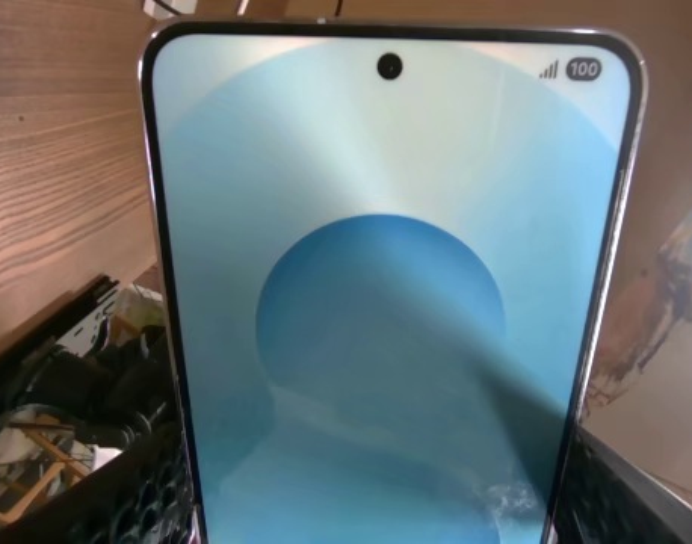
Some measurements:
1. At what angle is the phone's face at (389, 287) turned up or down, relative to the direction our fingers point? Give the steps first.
Normal (right, down, forward): [-0.09, 0.34, -0.94]
Fingers: [0.06, -0.44, 0.90]
Result: Up by 6°.
